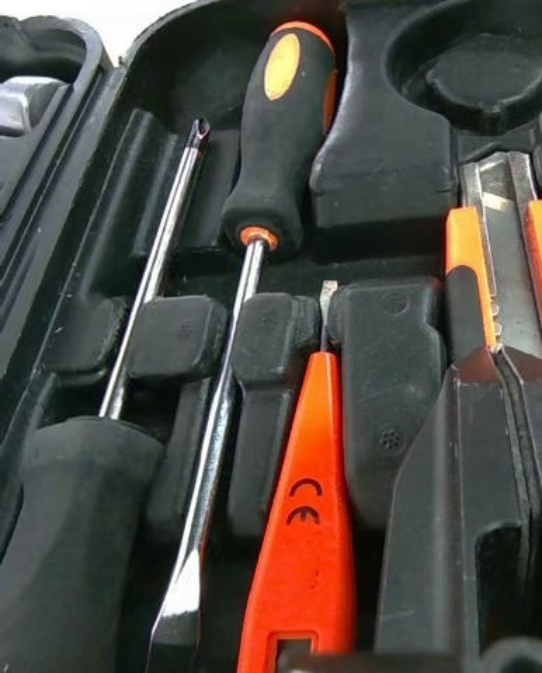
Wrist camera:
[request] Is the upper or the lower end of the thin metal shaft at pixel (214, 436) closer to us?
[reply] Lower.
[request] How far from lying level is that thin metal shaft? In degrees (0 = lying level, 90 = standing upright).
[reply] 2°.
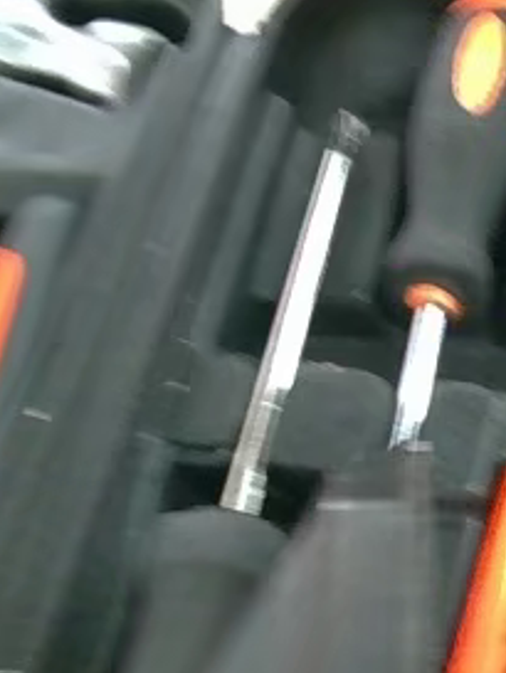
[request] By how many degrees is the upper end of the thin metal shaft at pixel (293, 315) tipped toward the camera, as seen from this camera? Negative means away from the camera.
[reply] -42
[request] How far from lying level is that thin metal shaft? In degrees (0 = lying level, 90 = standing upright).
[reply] 1°.
